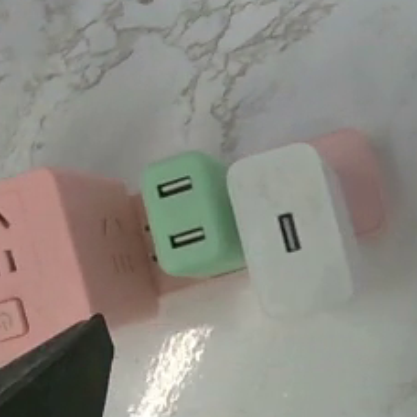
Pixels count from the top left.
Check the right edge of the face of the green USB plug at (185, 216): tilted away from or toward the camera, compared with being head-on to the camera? Toward.
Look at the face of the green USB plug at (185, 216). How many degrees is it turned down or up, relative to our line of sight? 5 deg up.
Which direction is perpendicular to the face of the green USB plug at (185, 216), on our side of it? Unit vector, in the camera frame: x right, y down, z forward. x=-0.34, y=-0.10, z=-0.94
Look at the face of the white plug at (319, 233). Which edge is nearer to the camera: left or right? Right.
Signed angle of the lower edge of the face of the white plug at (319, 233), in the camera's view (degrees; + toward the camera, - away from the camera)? 4
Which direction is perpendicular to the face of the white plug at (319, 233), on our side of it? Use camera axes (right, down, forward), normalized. x=-0.31, y=-0.10, z=-0.95
